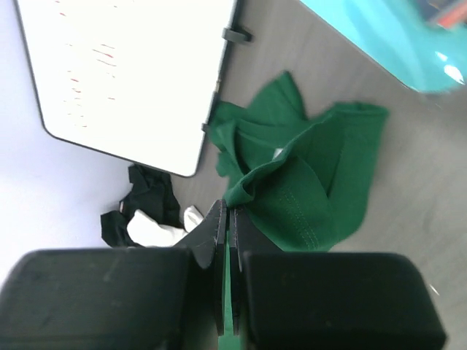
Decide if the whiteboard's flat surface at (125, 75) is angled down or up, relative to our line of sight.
down
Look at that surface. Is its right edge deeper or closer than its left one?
closer
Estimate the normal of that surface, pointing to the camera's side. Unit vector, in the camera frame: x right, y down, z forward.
x=-0.15, y=0.63, z=-0.76
